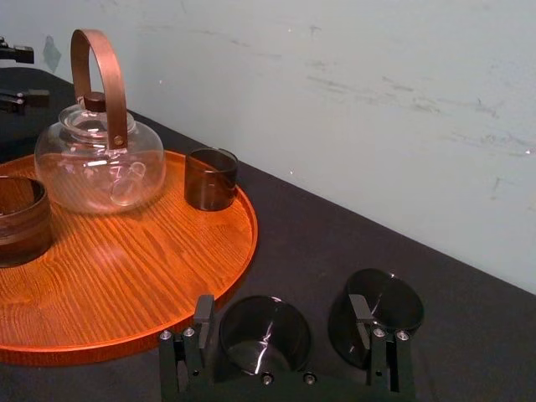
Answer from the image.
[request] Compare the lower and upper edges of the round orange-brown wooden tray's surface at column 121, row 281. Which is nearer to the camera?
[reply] lower
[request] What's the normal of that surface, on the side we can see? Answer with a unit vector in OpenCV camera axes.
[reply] (0.16, -0.83, -0.53)
